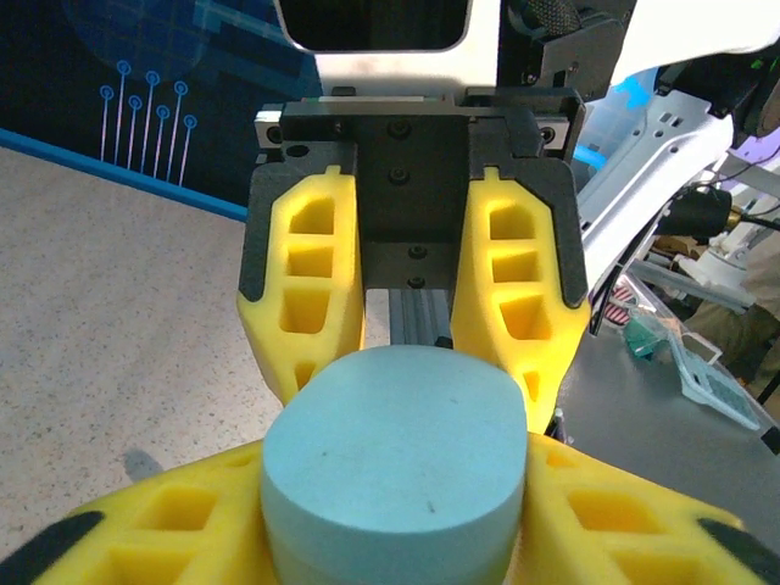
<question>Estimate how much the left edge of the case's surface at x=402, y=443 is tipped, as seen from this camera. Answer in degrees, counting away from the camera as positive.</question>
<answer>-4</answer>
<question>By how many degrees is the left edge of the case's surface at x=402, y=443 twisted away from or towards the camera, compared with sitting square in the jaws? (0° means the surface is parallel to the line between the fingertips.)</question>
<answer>3° towards.</answer>
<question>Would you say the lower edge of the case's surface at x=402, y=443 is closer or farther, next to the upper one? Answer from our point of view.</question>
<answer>Closer.</answer>
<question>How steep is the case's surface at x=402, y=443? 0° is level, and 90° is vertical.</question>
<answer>18°.</answer>
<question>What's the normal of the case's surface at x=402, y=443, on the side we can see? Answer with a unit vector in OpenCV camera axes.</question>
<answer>(0.04, -0.89, -0.45)</answer>
